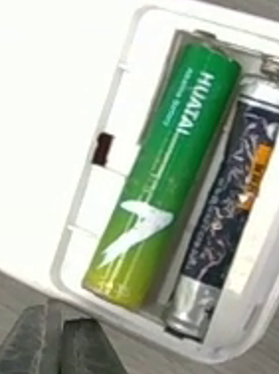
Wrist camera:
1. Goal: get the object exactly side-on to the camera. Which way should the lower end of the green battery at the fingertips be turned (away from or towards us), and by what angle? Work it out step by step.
Ends: lower 112,302; upper 216,43
Axis, upper to lower (right, down, forward): [-0.37, 0.93, 0.07]
Result: turn it 3 degrees towards us
